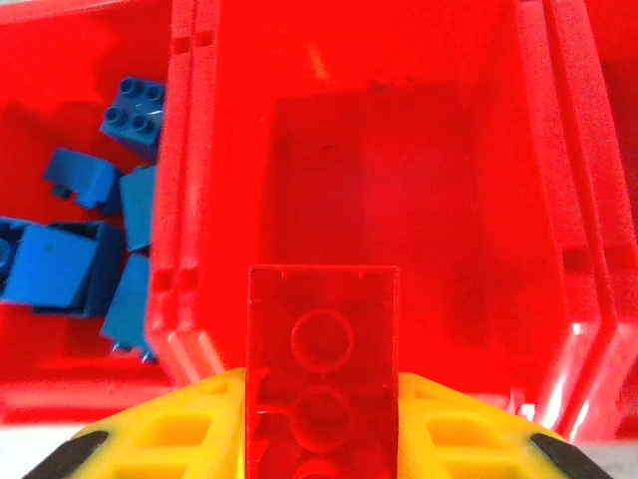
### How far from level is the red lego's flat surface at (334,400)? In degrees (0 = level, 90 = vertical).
3 degrees

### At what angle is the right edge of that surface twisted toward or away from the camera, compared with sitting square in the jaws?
toward by 8 degrees

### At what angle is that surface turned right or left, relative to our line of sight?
left by 6 degrees

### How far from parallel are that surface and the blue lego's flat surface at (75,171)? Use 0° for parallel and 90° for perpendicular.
1 degree

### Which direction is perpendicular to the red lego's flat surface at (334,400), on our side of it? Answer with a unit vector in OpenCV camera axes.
[-0.14, -0.19, -0.97]

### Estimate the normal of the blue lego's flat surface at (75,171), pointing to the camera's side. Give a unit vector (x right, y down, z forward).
[-0.12, -0.18, -0.98]

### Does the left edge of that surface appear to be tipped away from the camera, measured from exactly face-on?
yes

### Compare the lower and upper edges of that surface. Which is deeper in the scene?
upper

